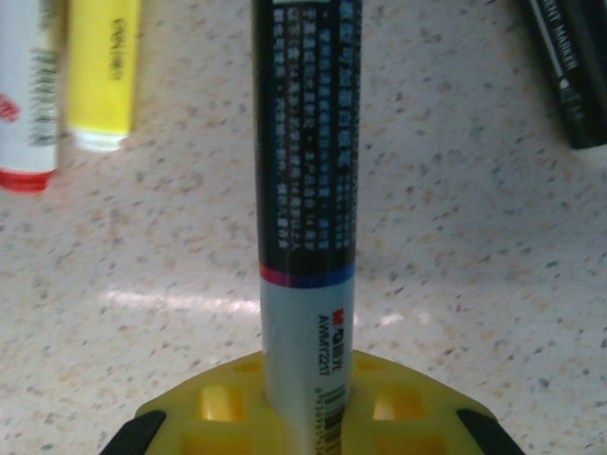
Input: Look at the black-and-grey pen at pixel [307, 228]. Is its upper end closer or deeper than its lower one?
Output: Closer
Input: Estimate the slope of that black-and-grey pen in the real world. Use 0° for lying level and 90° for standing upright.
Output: 3°
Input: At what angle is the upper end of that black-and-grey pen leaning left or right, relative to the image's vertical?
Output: 0°
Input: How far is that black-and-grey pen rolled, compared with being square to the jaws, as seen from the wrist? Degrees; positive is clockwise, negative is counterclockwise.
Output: 0
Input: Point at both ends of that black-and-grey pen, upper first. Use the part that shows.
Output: [305, 0] and [309, 454]
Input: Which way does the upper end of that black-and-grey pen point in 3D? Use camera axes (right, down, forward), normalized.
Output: x=-0.01, y=-0.97, z=-0.24
